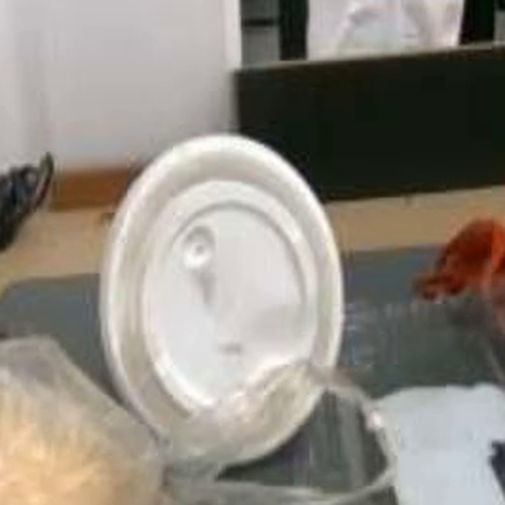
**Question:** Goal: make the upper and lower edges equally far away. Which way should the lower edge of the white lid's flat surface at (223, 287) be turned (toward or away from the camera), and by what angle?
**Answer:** turn it 5° away from the camera

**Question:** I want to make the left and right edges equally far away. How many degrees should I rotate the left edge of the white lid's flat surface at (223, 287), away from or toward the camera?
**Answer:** turn it 11° away from the camera

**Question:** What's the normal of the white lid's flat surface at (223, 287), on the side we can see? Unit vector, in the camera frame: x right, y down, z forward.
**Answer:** x=0.22, y=-0.11, z=-0.97

